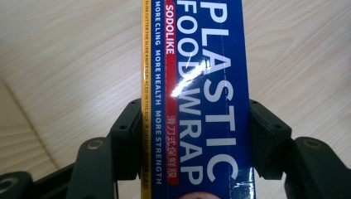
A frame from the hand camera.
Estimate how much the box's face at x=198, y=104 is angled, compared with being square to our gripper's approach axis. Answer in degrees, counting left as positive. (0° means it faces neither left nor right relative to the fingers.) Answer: -5
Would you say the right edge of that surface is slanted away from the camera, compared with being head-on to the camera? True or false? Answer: True.
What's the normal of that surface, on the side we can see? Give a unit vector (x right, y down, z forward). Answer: x=0.07, y=-0.16, z=-0.98
